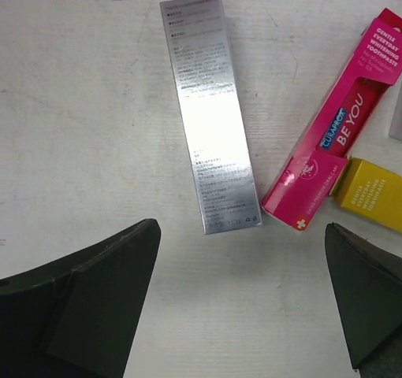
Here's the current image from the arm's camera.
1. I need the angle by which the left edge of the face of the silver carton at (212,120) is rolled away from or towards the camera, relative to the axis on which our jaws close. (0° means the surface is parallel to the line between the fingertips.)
Away by 1°.
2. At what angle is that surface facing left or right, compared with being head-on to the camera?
Left by 9°.
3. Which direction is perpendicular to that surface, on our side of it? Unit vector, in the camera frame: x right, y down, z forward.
x=-0.19, y=0.07, z=-0.98
